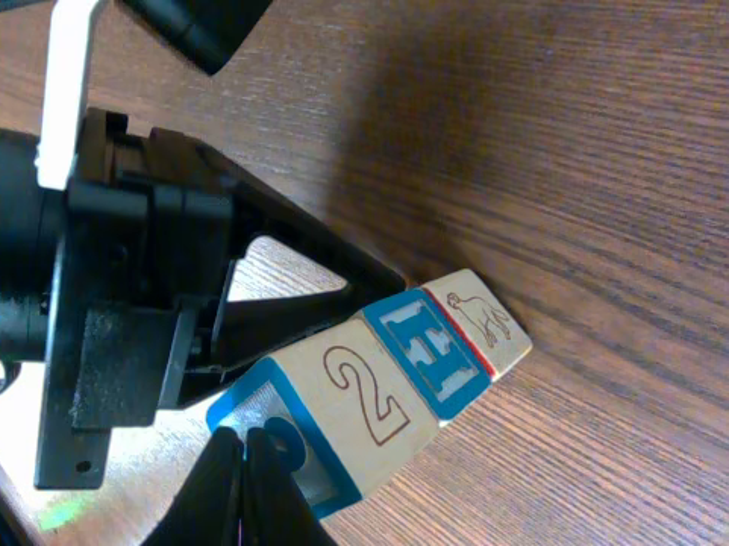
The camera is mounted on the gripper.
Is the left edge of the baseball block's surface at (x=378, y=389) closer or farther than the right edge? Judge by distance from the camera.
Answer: closer
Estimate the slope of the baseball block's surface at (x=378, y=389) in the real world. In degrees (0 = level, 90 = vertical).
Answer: 78°
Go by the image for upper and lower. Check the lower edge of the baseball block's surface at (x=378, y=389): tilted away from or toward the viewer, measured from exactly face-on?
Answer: toward
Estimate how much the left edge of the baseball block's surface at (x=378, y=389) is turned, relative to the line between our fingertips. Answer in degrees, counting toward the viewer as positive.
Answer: 26
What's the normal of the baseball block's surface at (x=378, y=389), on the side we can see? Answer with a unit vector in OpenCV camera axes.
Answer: x=0.60, y=-0.56, z=-0.57
